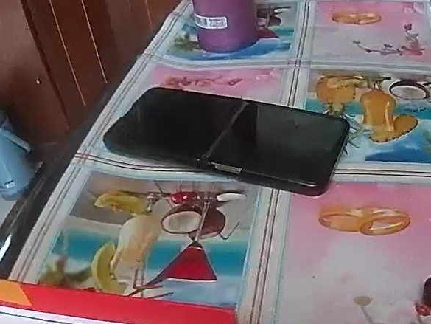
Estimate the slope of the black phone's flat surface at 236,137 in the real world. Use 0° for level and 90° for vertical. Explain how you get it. Normal (right, down, forward): [-0.12, -0.73, -0.67]
Up: [-0.16, -0.76, -0.63]
Result: 3°.
